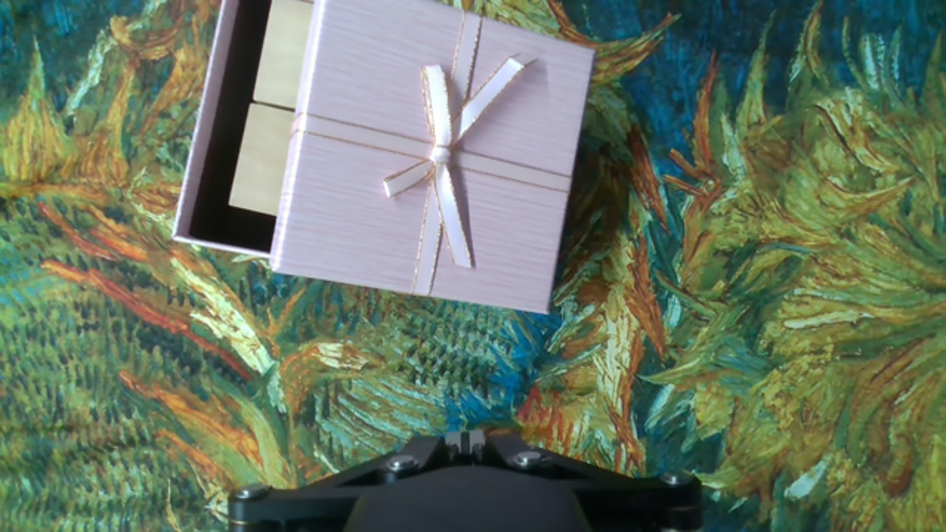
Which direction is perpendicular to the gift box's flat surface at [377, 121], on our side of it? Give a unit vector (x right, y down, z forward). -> [0.31, 0.07, -0.95]
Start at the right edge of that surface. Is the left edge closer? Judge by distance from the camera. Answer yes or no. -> Yes.
